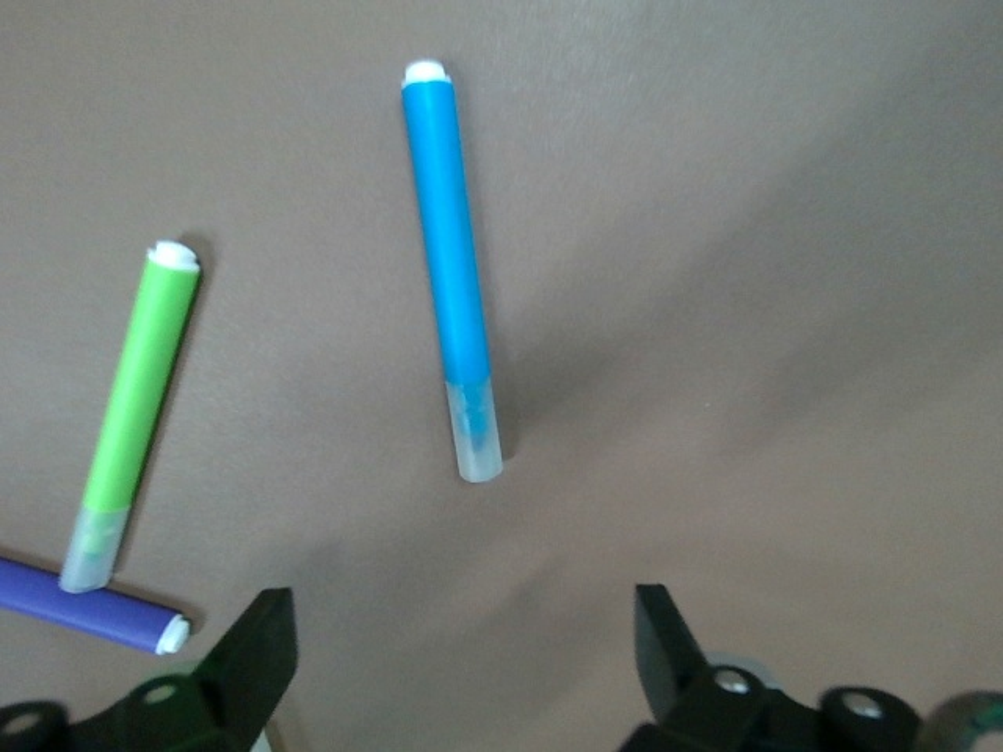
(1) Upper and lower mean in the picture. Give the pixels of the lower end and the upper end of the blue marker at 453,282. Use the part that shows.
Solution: 481,481 and 422,60
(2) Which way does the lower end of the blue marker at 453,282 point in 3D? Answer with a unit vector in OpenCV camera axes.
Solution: [0.12, 0.96, 0.25]
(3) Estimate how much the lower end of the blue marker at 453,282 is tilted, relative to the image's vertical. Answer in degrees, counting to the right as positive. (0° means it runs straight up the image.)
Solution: 8
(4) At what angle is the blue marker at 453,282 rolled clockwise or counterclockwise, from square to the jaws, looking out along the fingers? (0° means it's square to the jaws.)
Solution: counterclockwise by 6°
